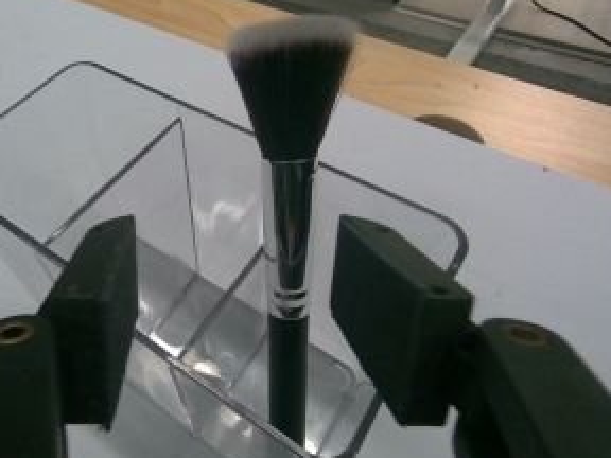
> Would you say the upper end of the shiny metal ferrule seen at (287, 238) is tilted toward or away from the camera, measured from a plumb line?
away from the camera
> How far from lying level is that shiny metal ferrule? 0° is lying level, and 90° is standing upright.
62°
